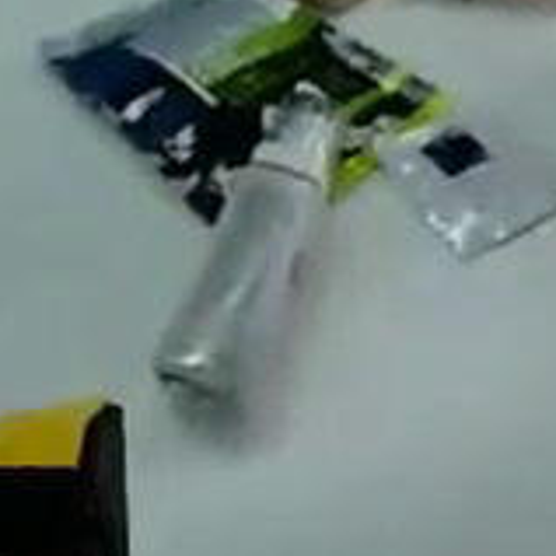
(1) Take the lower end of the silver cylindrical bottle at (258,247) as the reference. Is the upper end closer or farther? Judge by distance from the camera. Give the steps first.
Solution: Ends: upper (325,93); lower (197,403)
Axis, lower to upper (right, down, forward): (0.31, -0.78, 0.54)
Result: farther
